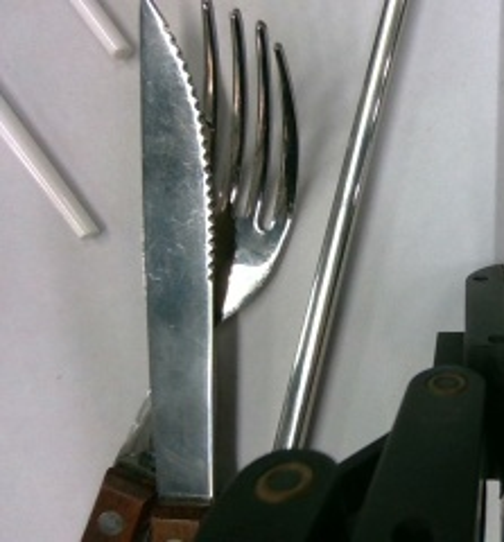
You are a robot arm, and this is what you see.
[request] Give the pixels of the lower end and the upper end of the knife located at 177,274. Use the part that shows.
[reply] 189,539 and 165,4
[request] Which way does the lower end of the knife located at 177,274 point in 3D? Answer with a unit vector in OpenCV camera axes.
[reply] x=0.01, y=0.98, z=0.19
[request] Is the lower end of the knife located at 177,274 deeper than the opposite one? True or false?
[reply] true
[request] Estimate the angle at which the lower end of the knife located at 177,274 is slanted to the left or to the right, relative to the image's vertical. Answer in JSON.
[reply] {"direction": "right", "degrees": 3}
